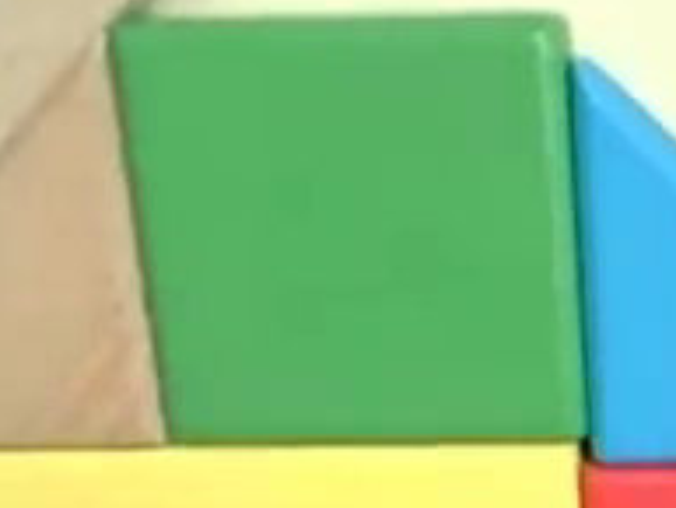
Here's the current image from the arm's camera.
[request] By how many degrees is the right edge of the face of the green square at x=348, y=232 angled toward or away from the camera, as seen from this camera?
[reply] 15 degrees toward the camera
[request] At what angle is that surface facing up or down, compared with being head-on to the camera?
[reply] 13 degrees down
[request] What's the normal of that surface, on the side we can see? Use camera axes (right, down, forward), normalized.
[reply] x=-0.26, y=0.24, z=-0.94
